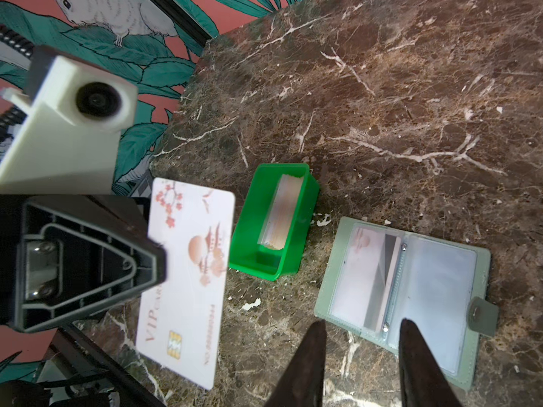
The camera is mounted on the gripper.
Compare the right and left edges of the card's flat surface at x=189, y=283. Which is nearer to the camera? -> The right edge
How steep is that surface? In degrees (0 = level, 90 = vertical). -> 23°
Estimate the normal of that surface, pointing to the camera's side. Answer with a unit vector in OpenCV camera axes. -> (-0.62, 0.03, -0.79)
